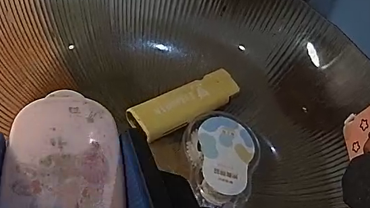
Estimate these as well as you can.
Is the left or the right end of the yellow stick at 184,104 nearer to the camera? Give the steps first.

Ends: right 235,79; left 131,129
Axis, left to right (right, down, forward): (0.74, -0.34, 0.58)
Result: the left end

